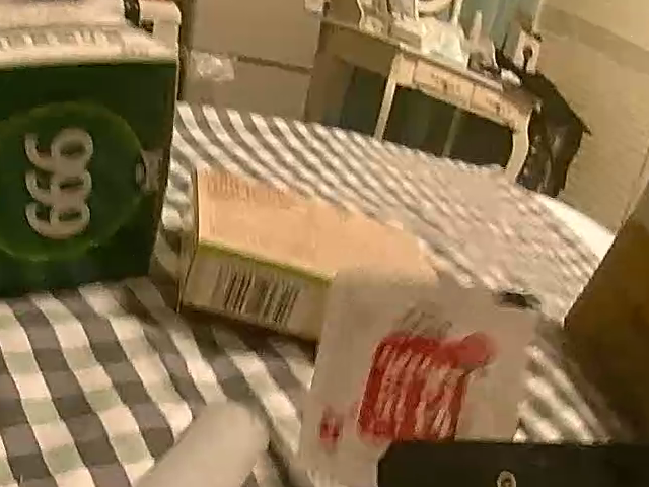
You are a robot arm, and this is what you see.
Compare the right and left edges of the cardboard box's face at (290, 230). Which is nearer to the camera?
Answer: the left edge
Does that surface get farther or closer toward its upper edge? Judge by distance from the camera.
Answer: farther
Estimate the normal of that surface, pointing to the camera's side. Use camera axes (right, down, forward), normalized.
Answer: (0.37, -0.84, -0.39)
